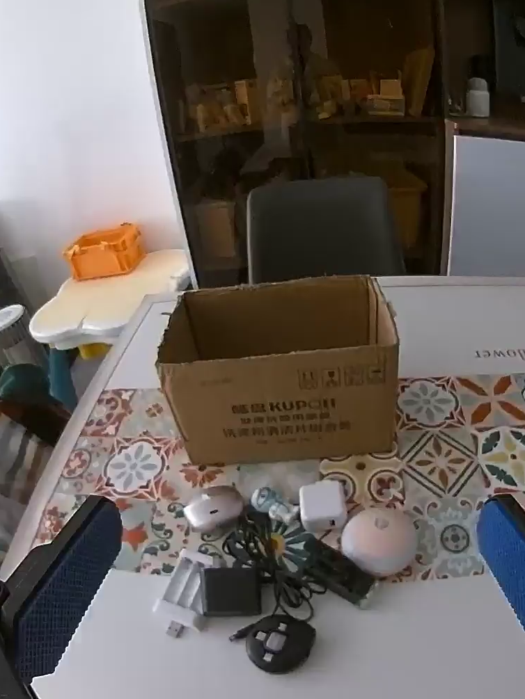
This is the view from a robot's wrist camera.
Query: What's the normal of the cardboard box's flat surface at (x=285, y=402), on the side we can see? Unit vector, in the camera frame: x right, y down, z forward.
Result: [-0.03, 0.60, -0.80]
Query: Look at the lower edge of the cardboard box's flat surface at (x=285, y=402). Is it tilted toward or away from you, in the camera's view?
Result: away from me
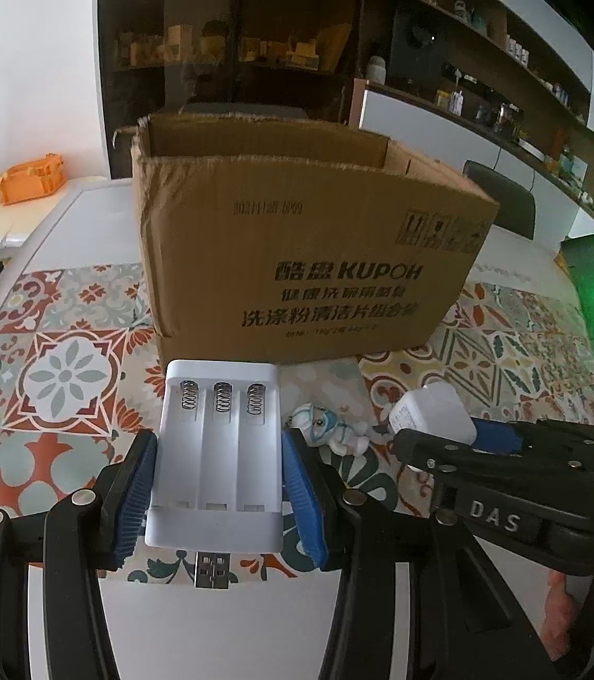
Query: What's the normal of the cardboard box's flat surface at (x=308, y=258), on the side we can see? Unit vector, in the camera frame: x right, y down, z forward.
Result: [0.29, 0.75, -0.60]
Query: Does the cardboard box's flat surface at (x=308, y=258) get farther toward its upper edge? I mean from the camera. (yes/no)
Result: no
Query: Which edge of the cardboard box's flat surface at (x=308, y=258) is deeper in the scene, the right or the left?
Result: the right edge
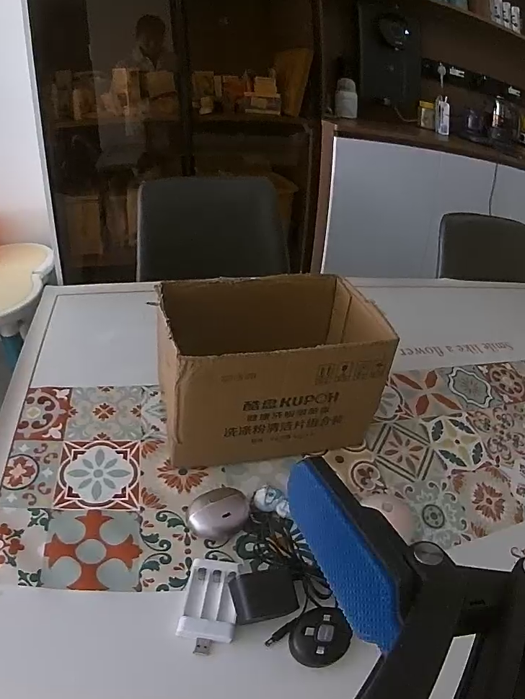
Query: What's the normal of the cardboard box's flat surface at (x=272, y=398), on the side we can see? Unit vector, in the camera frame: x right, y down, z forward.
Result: [0.30, 0.59, -0.75]
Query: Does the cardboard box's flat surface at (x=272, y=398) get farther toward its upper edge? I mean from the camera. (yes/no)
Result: no
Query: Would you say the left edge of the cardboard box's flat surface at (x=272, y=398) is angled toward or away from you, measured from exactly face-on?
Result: toward me
